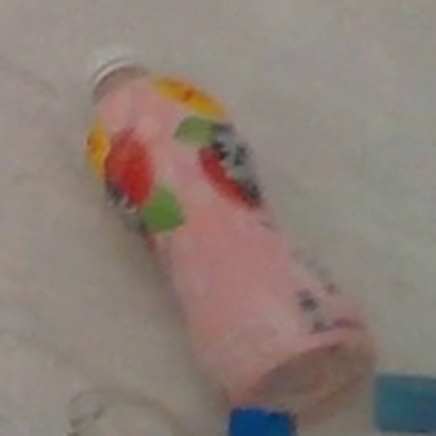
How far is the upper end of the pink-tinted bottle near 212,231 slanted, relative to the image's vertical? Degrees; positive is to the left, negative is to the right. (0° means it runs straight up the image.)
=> 30
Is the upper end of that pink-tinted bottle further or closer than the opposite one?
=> further
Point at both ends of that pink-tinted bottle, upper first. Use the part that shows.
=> 113,60 and 319,416
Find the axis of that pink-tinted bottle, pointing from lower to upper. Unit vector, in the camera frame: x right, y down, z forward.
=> (-0.41, -0.75, 0.52)
